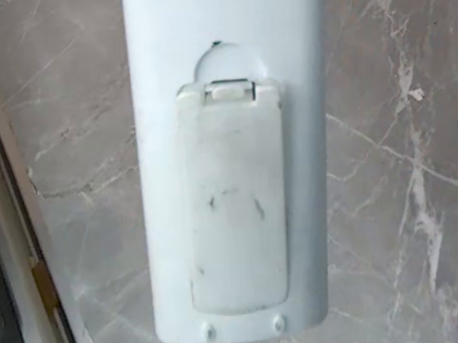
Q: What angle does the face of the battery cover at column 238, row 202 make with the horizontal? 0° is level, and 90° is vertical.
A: 54°
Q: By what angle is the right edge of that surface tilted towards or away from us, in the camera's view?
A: towards by 1°
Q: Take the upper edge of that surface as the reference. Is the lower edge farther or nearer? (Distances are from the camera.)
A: farther
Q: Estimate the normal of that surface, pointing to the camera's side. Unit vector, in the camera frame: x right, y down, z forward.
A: [-0.02, 0.47, -0.88]
